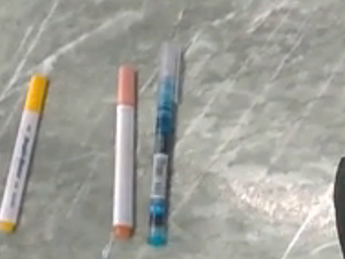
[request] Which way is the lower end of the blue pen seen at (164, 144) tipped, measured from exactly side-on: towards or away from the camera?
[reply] towards
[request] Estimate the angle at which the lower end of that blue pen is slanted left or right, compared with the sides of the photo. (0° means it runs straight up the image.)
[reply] 5 deg left
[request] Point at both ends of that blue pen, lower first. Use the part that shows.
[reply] (156, 245) and (171, 44)
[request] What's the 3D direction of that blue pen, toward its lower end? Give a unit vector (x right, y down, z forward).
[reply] x=-0.07, y=0.94, z=-0.32
